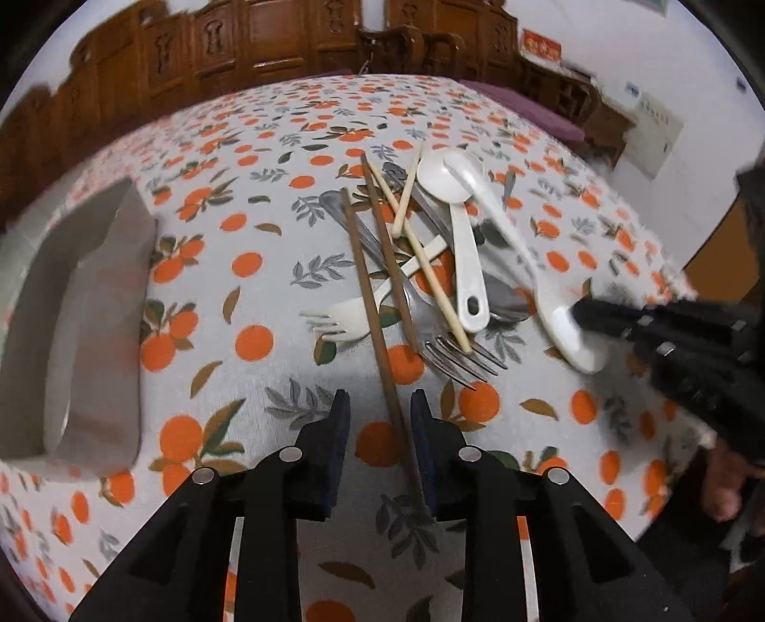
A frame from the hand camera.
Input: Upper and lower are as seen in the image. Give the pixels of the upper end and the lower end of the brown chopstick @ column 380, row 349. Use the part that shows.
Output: column 343, row 189 and column 419, row 508
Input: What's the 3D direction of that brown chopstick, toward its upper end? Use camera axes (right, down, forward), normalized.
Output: [-0.22, -0.83, 0.51]
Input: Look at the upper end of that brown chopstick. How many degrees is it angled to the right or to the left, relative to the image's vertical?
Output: 13° left
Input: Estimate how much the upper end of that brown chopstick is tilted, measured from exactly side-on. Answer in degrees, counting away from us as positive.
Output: 33
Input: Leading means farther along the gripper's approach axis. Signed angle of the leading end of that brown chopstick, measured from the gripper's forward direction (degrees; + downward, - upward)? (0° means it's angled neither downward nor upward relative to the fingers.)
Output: -46
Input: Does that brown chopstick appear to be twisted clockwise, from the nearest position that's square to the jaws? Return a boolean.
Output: false
